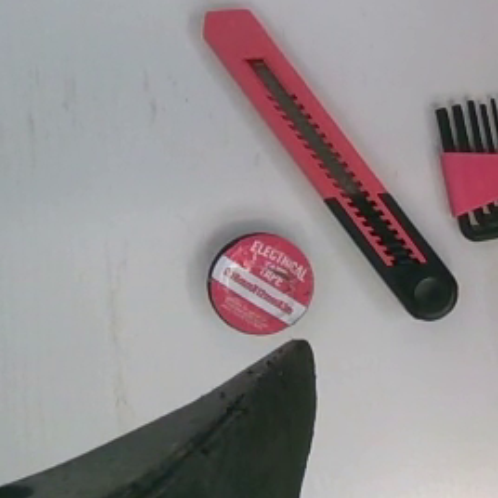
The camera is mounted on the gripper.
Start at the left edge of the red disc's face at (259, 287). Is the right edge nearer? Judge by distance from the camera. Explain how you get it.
Normal (right, down, forward): [-0.15, -0.04, -0.99]
Result: yes
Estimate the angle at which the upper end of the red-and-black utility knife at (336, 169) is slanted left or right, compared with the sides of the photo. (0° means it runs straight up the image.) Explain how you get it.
Ends: upper (214, 8); lower (445, 314)
Result: left by 37°
